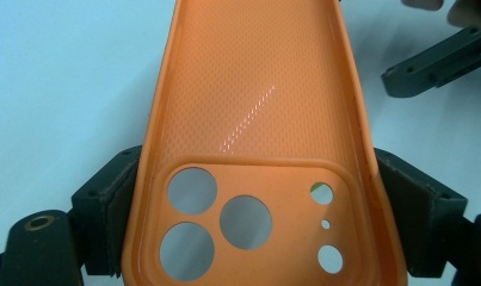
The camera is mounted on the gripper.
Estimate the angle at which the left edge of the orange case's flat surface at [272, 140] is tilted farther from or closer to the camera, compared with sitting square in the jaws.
0 degrees.
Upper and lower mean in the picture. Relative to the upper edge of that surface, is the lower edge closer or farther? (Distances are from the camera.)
Closer.
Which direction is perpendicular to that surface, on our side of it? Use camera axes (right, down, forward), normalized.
[0.04, -0.47, -0.88]
